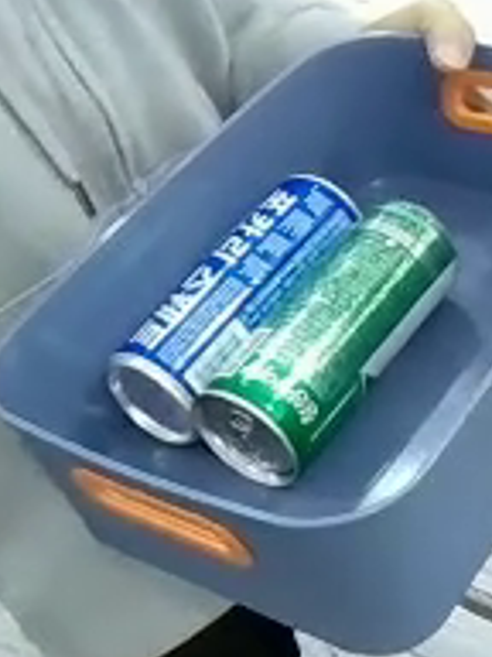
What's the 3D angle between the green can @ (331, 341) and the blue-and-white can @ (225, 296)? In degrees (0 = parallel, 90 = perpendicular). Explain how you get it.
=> Ends: upper (439, 220); lower (226, 464)
Axis, lower to upper (right, down, forward): x=0.59, y=-0.65, z=0.48
Other ends: upper (329, 180); lower (124, 415)
Other axis, lower to upper: x=0.54, y=-0.66, z=0.52
Result: 4°.
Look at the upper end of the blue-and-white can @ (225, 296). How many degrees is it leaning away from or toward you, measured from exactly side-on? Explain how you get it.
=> Ends: upper (329, 180); lower (124, 415)
Axis, lower to upper (right, down, forward): x=0.54, y=-0.66, z=0.52
Result: Away by 33°.
